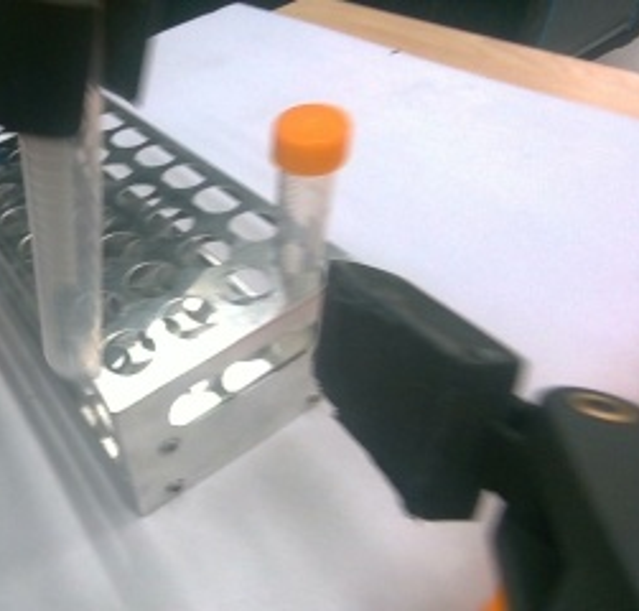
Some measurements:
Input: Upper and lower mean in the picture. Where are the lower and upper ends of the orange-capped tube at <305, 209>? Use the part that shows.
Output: <298, 307> and <313, 106>
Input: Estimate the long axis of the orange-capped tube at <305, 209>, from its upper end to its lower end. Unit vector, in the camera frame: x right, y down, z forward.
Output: (-0.07, 0.64, 0.76)
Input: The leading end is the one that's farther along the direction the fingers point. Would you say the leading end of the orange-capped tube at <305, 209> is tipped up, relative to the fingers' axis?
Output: no
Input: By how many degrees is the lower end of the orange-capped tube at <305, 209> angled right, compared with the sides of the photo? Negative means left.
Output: -4
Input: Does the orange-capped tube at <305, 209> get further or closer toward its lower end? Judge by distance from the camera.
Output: further
